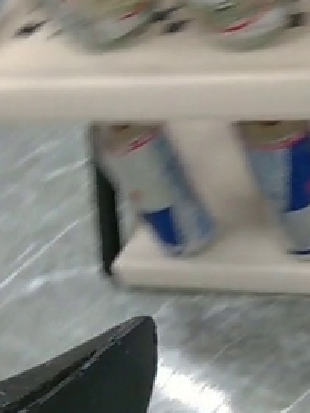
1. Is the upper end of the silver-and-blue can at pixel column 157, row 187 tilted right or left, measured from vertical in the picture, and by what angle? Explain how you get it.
Ends: upper column 114, row 118; lower column 198, row 252
Result: 32° left.
